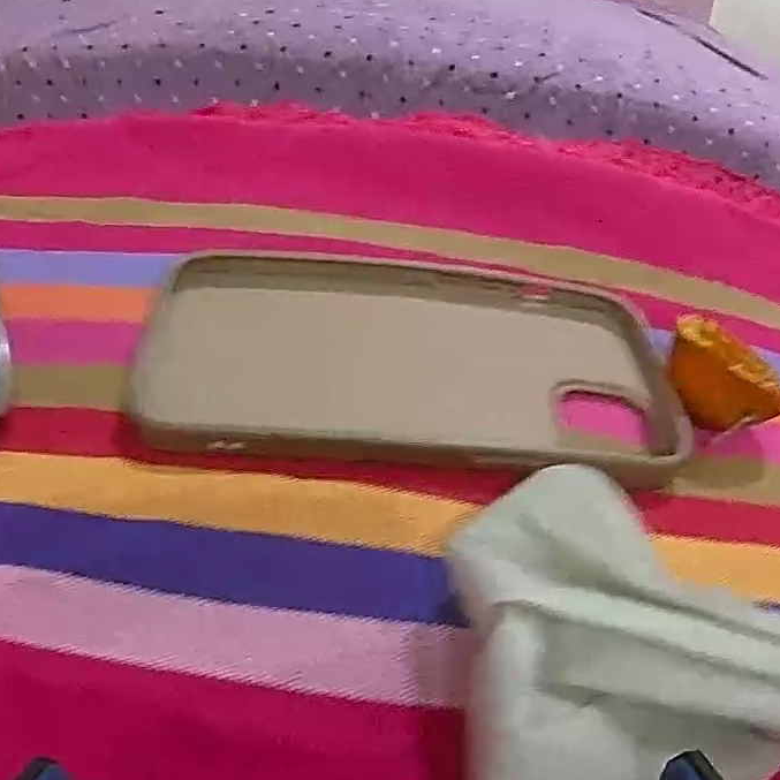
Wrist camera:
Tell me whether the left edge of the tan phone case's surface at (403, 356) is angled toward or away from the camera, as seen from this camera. toward
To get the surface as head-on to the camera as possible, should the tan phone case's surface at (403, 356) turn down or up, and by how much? turn it down by 49°
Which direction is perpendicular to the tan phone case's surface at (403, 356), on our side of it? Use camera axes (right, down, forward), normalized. [0.14, -0.72, -0.68]
